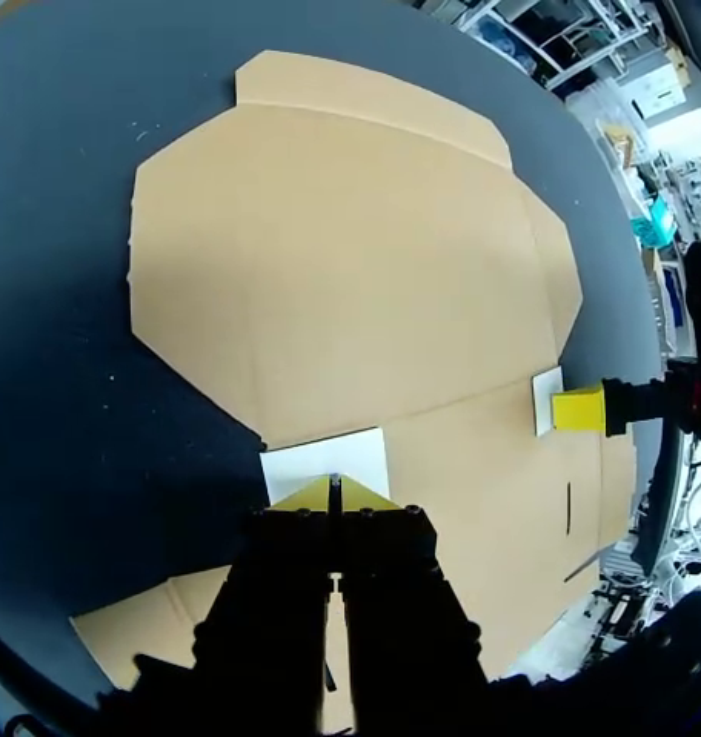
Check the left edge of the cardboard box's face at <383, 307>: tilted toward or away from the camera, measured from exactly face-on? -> Toward
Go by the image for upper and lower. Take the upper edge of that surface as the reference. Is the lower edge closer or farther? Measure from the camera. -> Closer
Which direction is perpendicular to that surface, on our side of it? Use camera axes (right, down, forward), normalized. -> x=0.43, y=-0.07, z=-0.90
